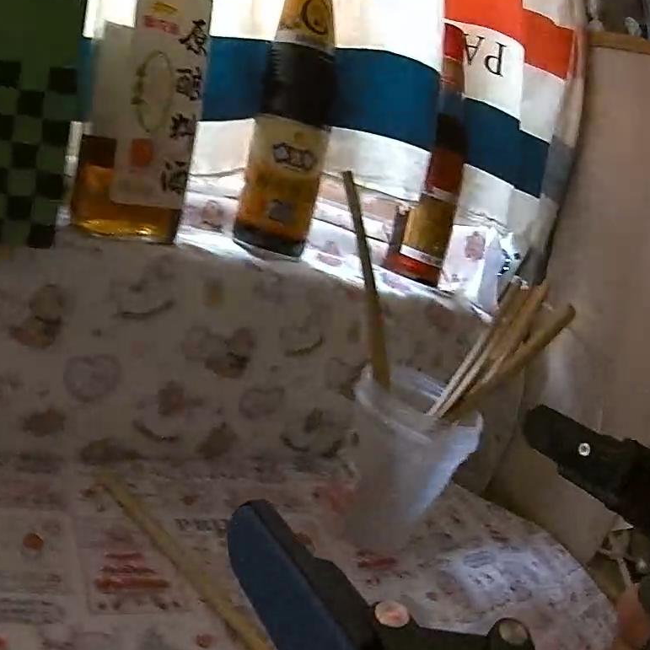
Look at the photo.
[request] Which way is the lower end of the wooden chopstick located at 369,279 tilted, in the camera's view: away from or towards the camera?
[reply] Away.
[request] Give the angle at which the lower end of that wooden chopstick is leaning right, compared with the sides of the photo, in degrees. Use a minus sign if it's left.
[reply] 9
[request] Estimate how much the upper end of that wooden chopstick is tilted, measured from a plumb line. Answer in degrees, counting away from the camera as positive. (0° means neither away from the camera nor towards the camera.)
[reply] -9
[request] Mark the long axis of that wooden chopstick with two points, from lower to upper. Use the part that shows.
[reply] 381,389 and 345,171
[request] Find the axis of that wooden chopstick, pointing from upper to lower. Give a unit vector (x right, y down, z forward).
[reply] x=0.16, y=0.94, z=0.30
